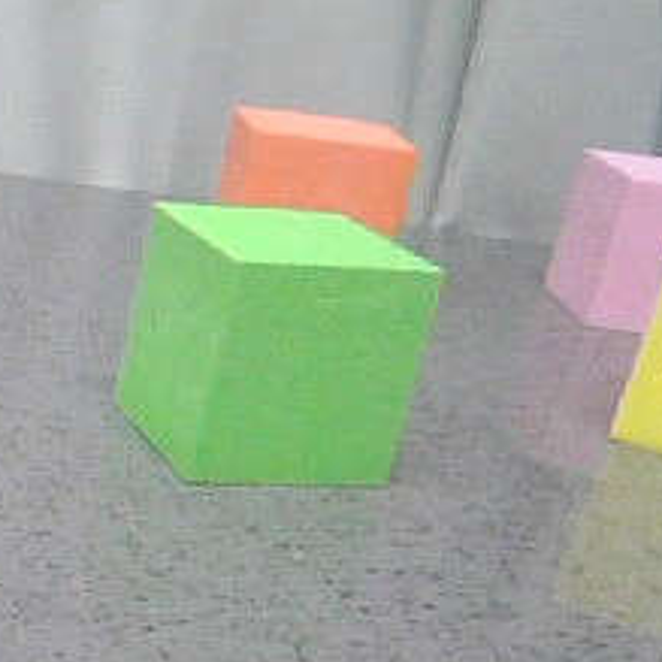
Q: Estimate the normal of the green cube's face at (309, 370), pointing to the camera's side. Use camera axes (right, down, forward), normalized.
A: (0.43, 0.33, -0.84)
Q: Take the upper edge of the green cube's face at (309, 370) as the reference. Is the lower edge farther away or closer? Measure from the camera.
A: farther away
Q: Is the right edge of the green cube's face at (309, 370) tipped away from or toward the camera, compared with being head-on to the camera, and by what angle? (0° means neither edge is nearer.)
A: 27 deg away
